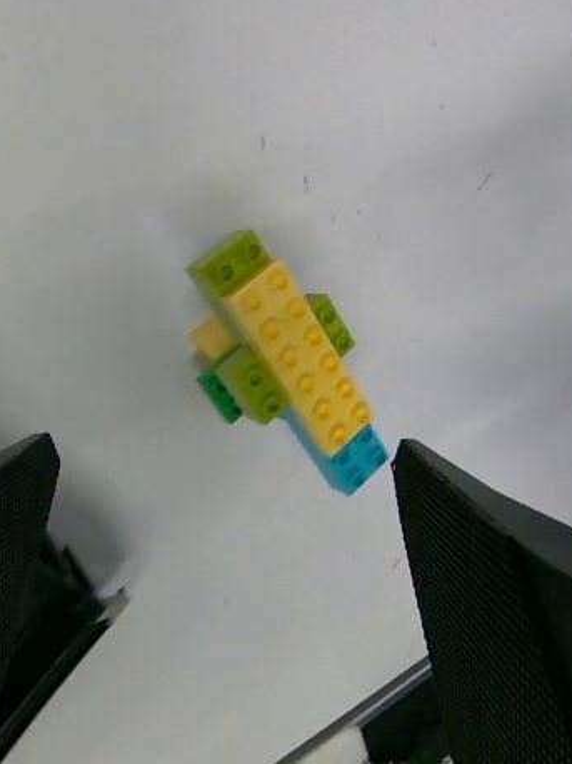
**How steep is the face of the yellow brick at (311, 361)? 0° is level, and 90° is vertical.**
2 degrees

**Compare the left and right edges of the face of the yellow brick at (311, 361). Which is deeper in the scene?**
right

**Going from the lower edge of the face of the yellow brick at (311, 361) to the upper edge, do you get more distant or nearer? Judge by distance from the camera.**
nearer

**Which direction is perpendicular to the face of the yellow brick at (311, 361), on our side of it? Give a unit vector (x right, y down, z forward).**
x=0.46, y=0.17, z=-0.87

